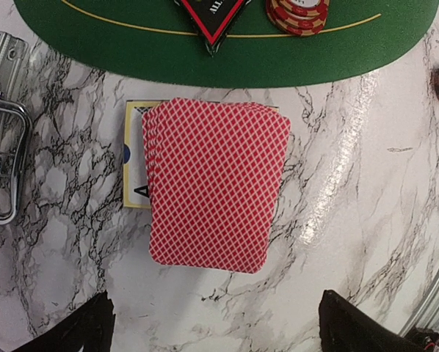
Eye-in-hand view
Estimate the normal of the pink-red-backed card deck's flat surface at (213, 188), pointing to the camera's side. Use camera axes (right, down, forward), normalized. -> [0.00, 0.13, -0.99]
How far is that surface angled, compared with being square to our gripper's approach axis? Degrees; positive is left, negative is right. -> 1
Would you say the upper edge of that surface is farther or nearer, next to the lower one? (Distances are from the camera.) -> nearer
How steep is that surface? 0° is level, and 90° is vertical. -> 0 deg
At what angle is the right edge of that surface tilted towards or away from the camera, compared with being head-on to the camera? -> 1 deg towards
